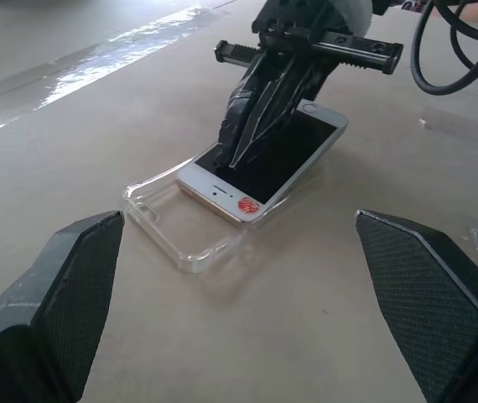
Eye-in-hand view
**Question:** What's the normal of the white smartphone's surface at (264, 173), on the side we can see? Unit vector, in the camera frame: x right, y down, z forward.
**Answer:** x=0.06, y=-0.57, z=-0.82

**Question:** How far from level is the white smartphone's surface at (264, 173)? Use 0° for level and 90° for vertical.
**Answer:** 11°

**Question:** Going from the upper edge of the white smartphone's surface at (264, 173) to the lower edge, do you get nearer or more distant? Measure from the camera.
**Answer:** nearer

